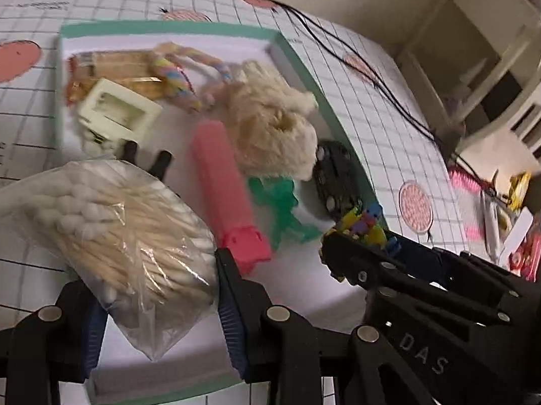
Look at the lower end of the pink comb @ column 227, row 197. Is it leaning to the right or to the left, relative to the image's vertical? Right
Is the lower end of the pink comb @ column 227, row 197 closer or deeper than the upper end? Closer
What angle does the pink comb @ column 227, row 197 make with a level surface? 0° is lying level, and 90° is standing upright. 4 deg
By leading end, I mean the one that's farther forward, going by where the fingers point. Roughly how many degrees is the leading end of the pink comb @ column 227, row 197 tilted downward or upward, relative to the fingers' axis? Up by 43 deg
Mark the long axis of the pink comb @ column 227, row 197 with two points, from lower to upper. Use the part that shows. column 251, row 272 and column 201, row 122
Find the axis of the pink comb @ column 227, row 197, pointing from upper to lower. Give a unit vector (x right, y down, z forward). (0.35, 0.87, -0.35)
